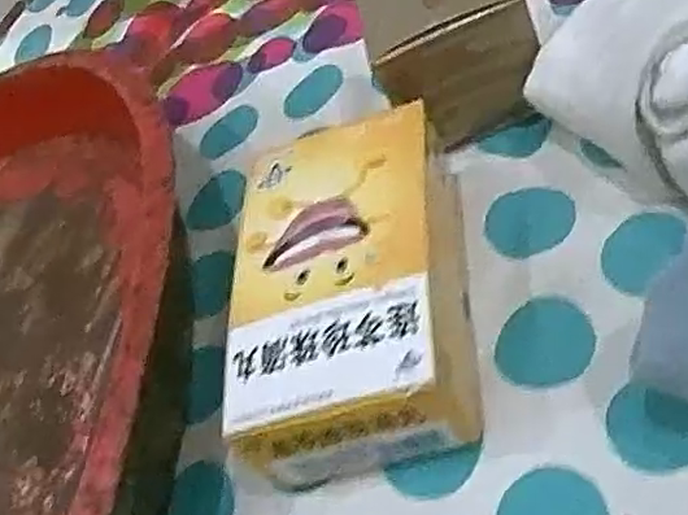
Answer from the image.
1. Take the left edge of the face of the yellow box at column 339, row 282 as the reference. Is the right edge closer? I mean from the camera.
Yes.
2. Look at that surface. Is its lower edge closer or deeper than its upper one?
Closer.
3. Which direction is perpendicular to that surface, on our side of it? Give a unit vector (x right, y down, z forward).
x=-0.41, y=-0.58, z=-0.71
